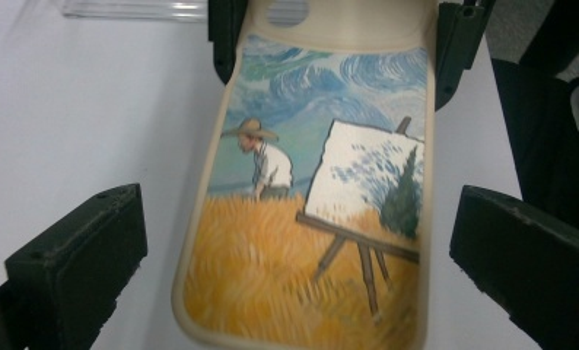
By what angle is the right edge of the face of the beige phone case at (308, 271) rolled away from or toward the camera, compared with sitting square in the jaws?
1° toward.
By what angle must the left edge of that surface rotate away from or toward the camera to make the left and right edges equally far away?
Turn it 6° away from the camera.
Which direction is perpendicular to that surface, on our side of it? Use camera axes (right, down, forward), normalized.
[0.04, -0.23, -0.97]
